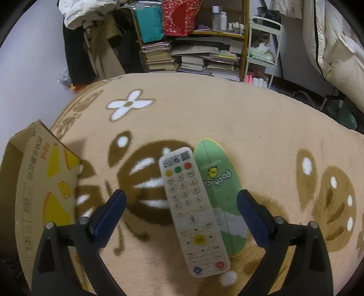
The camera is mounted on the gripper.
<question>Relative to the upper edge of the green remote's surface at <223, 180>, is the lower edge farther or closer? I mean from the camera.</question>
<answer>closer</answer>
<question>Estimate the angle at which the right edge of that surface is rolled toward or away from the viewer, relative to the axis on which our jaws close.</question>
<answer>toward the viewer by 22°</answer>
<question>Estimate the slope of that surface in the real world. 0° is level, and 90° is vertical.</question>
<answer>18°</answer>
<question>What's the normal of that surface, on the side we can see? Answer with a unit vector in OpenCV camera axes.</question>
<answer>[-0.38, -0.45, -0.81]</answer>
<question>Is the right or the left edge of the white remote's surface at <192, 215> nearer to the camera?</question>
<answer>the right edge</answer>
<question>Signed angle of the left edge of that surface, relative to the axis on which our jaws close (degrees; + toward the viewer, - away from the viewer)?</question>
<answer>-19</answer>
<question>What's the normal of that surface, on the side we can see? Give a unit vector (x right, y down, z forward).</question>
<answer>[-0.33, -0.42, -0.85]</answer>
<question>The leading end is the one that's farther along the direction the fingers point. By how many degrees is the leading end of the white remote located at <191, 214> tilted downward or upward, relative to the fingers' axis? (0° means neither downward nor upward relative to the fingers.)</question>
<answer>upward by 45°</answer>
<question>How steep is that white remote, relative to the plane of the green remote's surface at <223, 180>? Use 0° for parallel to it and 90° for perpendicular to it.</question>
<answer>3°</answer>
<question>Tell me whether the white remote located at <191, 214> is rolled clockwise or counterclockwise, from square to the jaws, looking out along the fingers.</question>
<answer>counterclockwise</answer>
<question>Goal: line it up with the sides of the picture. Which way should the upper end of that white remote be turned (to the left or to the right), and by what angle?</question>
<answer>turn it to the right by 17°</answer>
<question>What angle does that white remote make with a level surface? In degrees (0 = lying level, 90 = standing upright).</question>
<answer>3°</answer>
